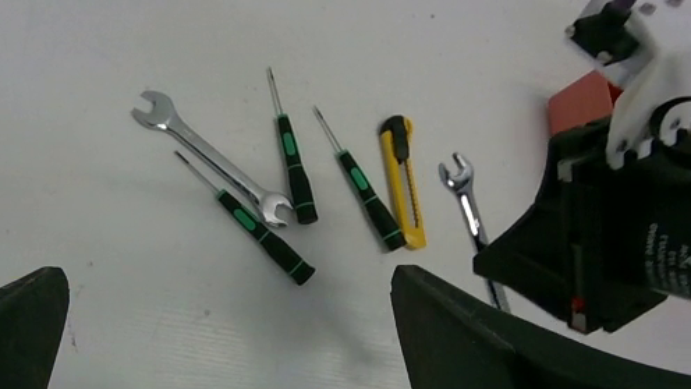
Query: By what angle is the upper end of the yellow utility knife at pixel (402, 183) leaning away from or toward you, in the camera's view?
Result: Away from me by 13 deg.
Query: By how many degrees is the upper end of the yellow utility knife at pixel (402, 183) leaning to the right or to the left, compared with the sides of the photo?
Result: To the left by 11 deg.
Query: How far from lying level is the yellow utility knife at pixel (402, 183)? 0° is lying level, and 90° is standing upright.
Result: 2 deg.
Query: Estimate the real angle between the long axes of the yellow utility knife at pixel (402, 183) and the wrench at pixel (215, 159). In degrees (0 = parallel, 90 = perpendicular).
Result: 45 deg.
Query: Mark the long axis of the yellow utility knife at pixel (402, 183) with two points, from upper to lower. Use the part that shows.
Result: (389, 117) and (415, 249)
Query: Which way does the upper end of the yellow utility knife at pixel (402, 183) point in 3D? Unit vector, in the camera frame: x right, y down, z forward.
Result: [-0.17, -0.96, 0.23]
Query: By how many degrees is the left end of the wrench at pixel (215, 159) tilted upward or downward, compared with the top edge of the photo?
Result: Upward by 40 deg.
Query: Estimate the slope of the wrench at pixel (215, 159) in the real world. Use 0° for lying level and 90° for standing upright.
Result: 0 deg.
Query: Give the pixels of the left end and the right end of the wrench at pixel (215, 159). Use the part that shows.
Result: (139, 96) and (288, 221)
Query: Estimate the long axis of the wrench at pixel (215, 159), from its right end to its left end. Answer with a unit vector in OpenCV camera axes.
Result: [-0.75, -0.64, -0.15]
